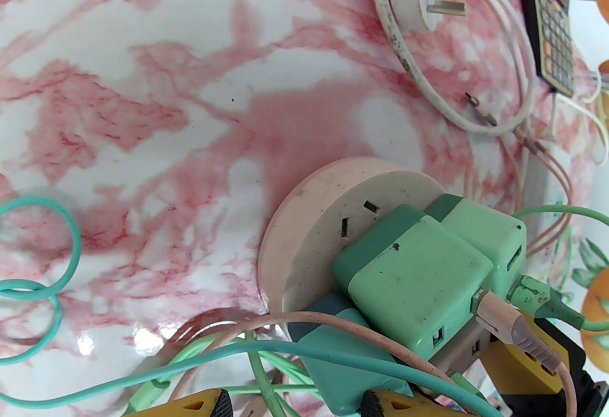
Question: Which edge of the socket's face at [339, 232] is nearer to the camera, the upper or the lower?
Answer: the upper edge

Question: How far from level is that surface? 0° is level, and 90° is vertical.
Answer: 7°

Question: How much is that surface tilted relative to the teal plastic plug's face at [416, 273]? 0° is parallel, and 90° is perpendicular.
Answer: 71°

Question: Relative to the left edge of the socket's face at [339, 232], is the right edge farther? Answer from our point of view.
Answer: yes

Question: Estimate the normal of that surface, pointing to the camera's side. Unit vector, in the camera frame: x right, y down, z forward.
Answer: [0.35, 0.25, -0.90]

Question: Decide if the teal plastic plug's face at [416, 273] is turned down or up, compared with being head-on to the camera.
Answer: up

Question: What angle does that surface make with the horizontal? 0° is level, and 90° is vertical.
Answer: 74°

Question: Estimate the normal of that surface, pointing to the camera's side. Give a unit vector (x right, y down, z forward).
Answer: [-0.32, -0.67, -0.67]

